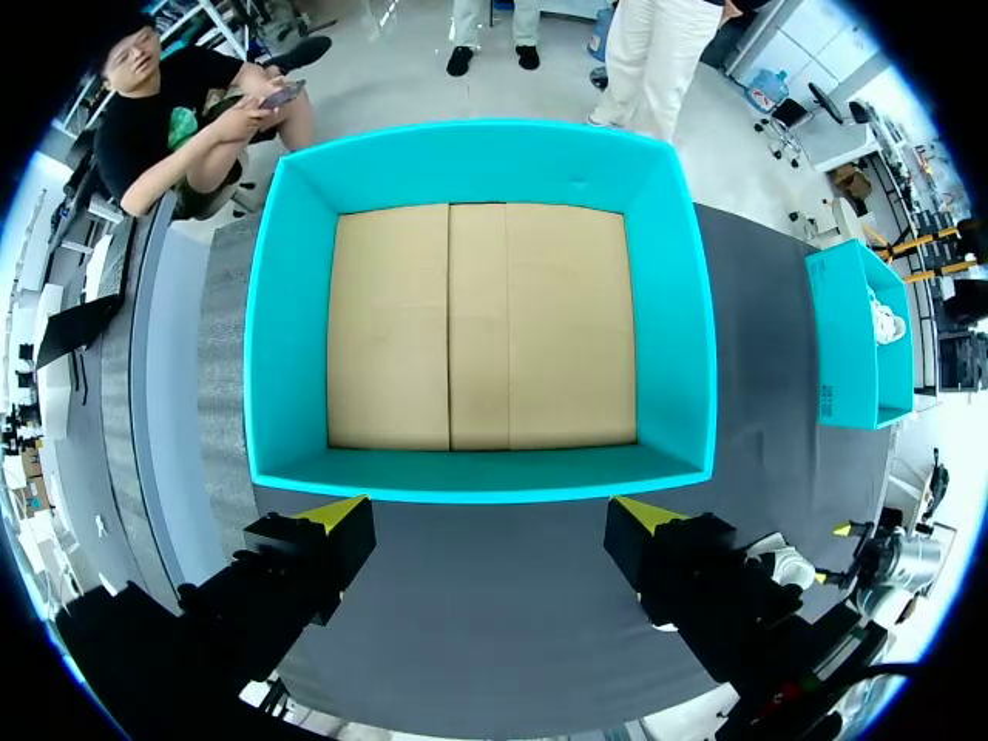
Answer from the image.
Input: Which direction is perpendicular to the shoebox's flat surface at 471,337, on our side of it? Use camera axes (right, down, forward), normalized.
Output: (0.02, -0.03, -1.00)
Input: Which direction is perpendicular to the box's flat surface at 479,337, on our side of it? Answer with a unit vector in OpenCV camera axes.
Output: (0.02, -0.03, -1.00)
